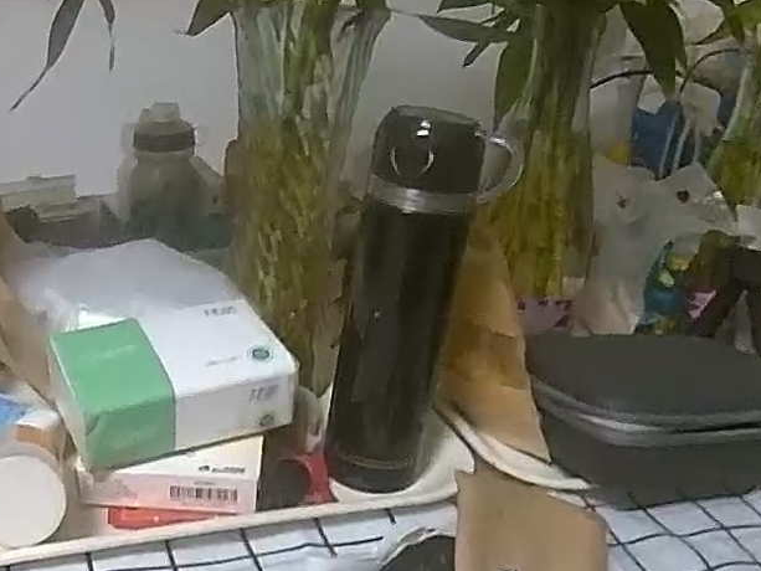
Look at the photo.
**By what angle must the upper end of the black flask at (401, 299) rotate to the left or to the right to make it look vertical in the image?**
Turn it to the left by 10 degrees.

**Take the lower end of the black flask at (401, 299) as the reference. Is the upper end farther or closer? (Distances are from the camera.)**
Closer.

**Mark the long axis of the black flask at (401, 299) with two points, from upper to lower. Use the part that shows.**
(437, 110) and (367, 491)

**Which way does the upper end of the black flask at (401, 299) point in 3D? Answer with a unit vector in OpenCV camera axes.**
[0.15, -0.93, -0.35]

